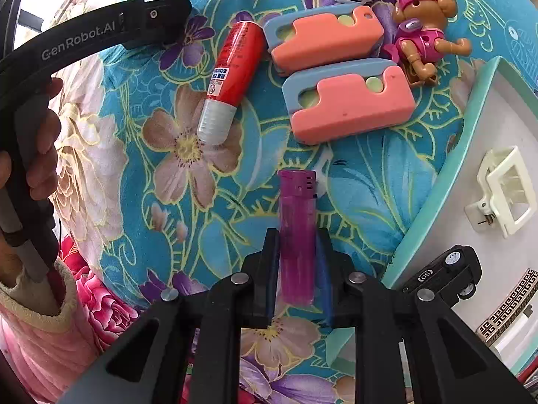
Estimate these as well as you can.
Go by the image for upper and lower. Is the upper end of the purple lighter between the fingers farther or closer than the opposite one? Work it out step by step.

Ends: upper (297, 170); lower (298, 305)
Axis, lower to upper (right, down, forward): x=-0.02, y=-0.99, z=-0.13
Result: closer

